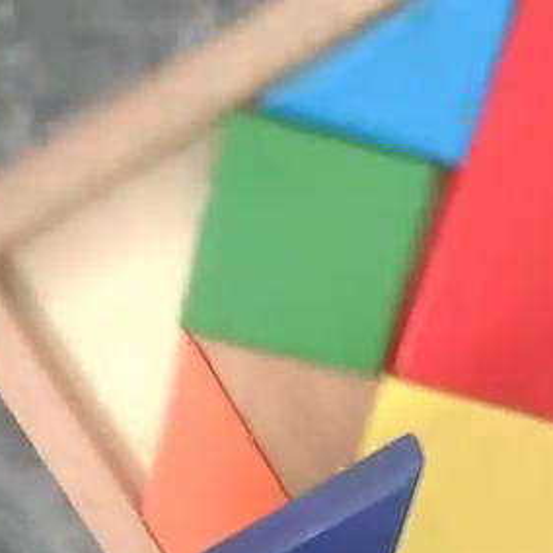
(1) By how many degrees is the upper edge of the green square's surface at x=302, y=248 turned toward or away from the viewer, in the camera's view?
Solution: 3° toward the viewer
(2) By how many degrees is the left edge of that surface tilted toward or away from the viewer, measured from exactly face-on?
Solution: 5° toward the viewer
